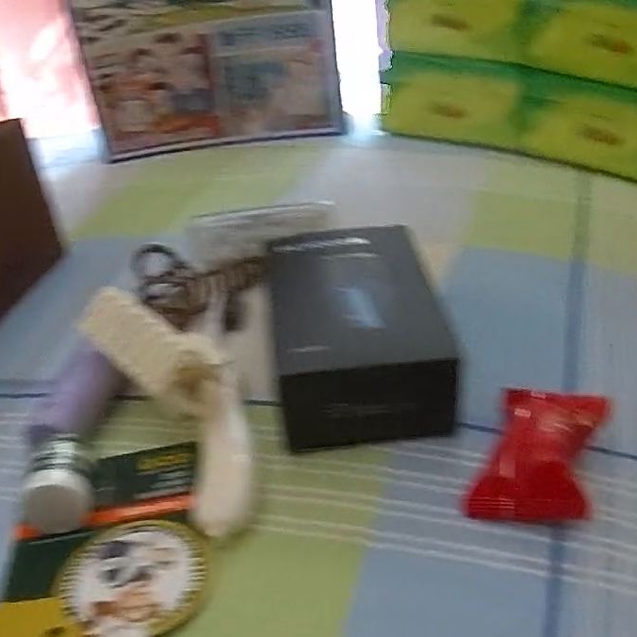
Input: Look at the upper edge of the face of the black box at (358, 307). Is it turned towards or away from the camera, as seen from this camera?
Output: Away.
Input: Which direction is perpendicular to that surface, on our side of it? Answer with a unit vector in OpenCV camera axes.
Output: [-0.09, -0.82, -0.56]
